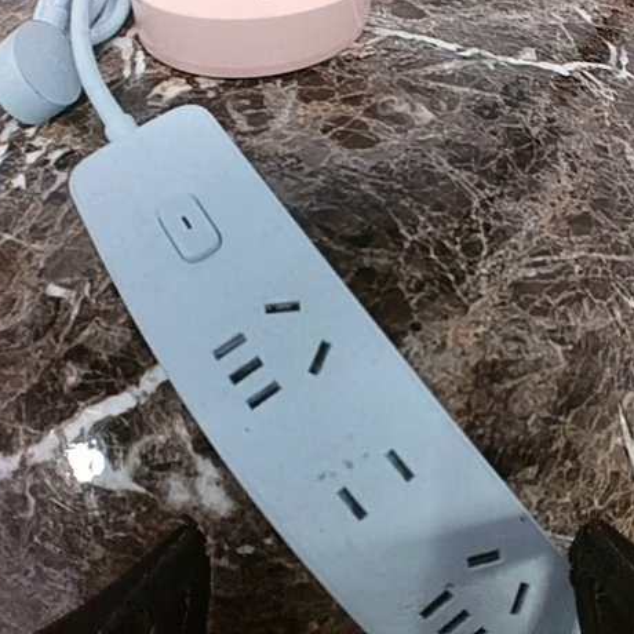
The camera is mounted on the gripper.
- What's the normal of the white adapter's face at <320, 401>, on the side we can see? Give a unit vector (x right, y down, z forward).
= (0.04, -0.31, -0.95)
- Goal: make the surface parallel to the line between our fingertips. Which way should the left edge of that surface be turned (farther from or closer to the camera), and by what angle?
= Turn it 11° farther from the camera
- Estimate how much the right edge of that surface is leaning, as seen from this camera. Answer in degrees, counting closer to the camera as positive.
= -2
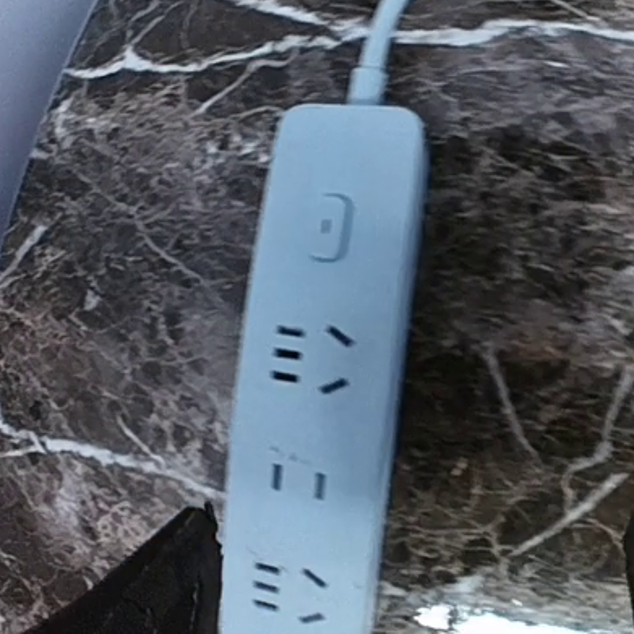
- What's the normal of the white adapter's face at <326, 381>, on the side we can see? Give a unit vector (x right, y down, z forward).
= (-0.30, -0.06, -0.95)
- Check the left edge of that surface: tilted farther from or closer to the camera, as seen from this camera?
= Farther
